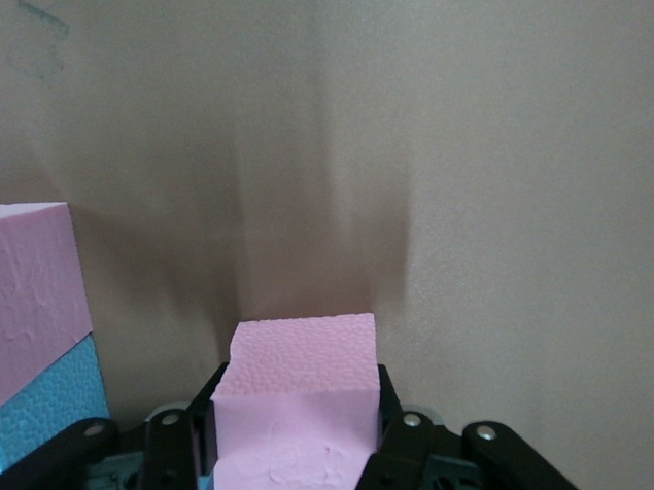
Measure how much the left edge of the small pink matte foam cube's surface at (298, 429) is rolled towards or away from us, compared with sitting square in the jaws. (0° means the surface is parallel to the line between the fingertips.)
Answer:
towards us by 4 degrees
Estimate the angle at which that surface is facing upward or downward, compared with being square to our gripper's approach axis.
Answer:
downward by 3 degrees
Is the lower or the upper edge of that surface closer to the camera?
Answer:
the upper edge
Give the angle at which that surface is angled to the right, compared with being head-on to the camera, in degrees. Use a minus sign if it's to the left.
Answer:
0
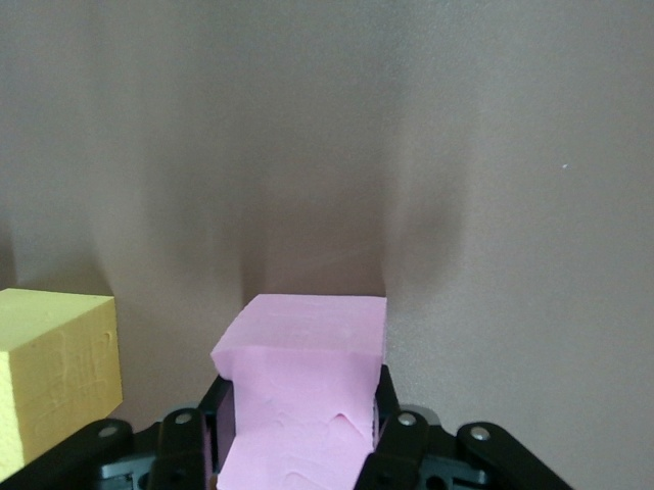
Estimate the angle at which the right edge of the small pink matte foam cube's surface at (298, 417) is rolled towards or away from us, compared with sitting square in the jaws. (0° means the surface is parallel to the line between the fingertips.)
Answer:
towards us by 4 degrees
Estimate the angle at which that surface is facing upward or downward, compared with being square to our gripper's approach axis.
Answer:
downward by 5 degrees
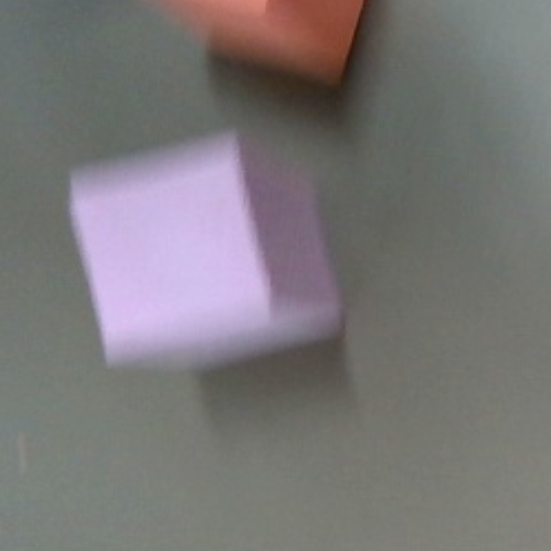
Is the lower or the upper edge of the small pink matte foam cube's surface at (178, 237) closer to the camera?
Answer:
the lower edge
